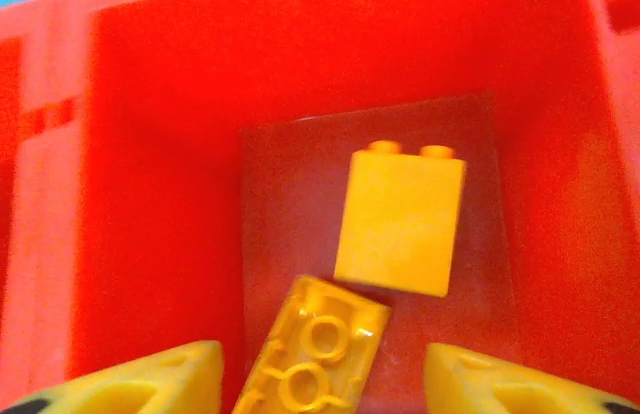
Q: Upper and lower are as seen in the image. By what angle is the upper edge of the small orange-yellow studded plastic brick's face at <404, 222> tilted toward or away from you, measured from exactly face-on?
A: 7 degrees away
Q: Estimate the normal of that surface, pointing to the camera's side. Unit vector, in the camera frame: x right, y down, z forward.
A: (-0.30, -0.16, -0.94)
